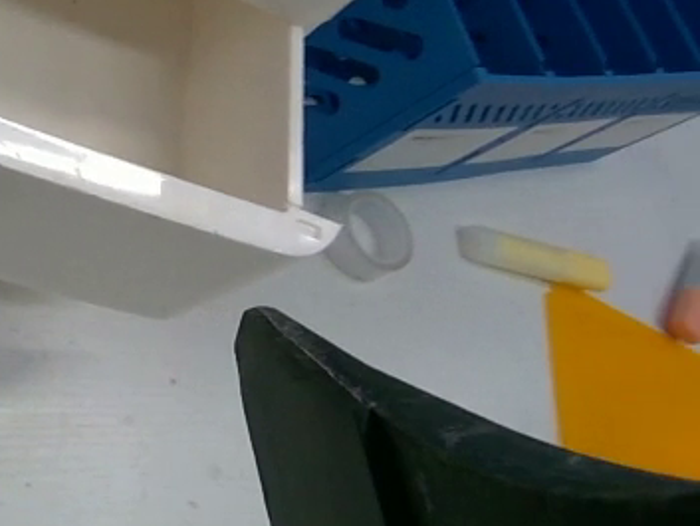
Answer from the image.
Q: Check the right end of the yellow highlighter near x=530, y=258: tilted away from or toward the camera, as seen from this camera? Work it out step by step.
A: Ends: right x=612, y=278; left x=455, y=240
Axis, left to right (right, down, forward): (0.78, 0.18, 0.60)
Result: Away from the camera
